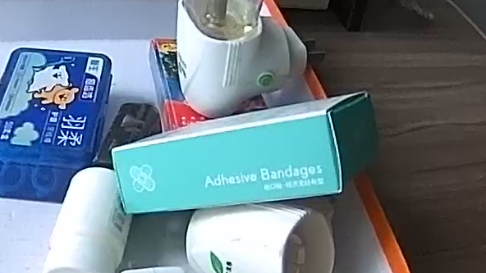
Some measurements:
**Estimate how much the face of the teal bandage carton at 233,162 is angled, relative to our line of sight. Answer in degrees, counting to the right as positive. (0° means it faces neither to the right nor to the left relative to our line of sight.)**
-26

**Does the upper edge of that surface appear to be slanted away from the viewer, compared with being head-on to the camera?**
Nope

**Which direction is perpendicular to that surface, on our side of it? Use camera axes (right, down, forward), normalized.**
[-0.42, 0.19, -0.89]

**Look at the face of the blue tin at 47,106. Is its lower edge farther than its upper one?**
Nope

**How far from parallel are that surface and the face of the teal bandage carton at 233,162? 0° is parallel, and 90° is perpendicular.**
69°

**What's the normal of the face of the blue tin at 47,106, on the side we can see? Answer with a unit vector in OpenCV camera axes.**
[0.18, -0.74, -0.65]

